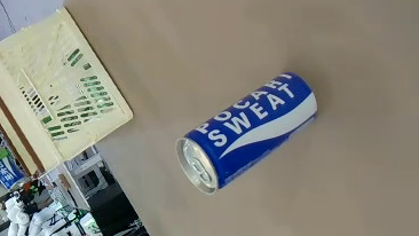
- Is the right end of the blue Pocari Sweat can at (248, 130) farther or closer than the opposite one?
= farther
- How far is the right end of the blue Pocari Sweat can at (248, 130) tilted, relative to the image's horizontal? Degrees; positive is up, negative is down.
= 37
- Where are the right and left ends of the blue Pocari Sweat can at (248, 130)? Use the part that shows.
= (308, 85) and (187, 175)
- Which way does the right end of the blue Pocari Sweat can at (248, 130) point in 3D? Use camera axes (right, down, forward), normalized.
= (0.72, -0.49, 0.50)
